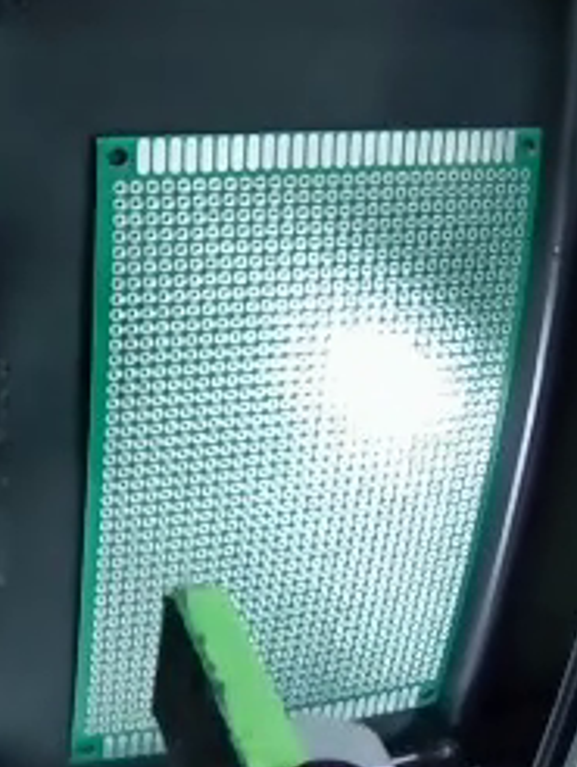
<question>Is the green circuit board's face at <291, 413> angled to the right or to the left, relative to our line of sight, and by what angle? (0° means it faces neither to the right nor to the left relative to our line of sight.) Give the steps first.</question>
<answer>Normal (right, down, forward): x=0.39, y=0.40, z=-0.83
Result: 25 deg right</answer>
